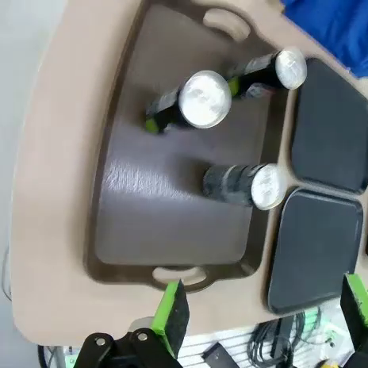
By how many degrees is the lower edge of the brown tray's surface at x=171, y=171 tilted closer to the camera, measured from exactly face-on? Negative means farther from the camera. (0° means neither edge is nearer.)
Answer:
-3
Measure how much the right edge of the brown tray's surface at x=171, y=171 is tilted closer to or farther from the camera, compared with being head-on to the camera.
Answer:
Farther by 26 degrees.
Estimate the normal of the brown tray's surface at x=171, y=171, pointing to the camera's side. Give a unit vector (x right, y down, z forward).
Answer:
(0.47, 0.08, -0.88)
